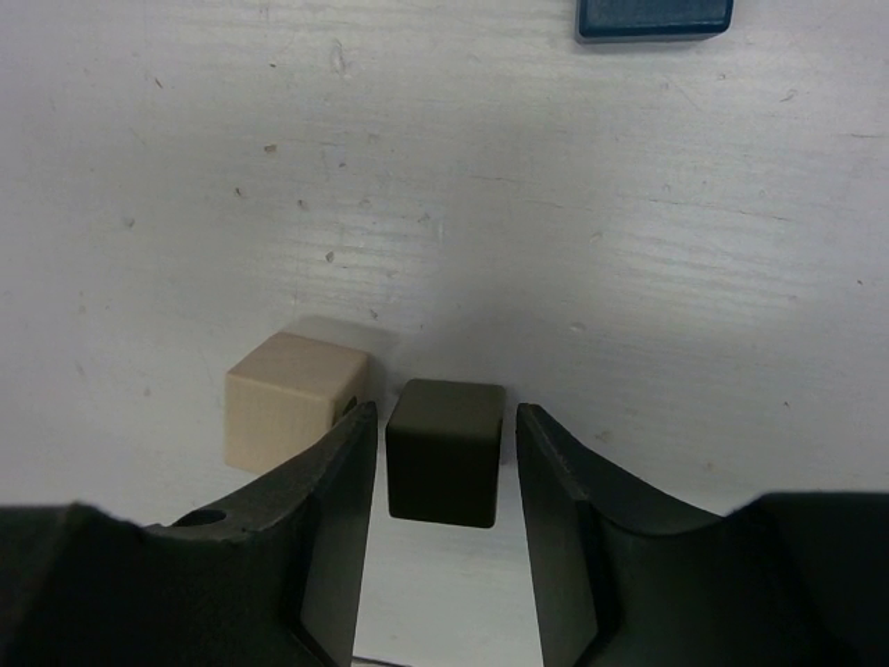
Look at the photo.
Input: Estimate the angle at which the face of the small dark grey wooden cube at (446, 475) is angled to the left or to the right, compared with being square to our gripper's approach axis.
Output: left by 7°
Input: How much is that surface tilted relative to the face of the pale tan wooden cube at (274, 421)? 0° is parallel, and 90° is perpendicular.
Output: 2°
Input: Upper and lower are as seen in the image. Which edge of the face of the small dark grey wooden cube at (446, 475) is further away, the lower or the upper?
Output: lower
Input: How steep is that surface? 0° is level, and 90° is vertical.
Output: 3°
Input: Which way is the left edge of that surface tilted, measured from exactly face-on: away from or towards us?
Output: away
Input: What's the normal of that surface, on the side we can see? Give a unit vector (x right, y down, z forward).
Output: [-0.12, 0.34, -0.93]
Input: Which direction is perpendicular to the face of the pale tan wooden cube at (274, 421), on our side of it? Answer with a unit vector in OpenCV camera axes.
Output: [-0.16, 0.35, -0.92]
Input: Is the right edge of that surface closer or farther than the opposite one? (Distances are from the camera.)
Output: closer
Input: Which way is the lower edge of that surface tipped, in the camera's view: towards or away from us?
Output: away
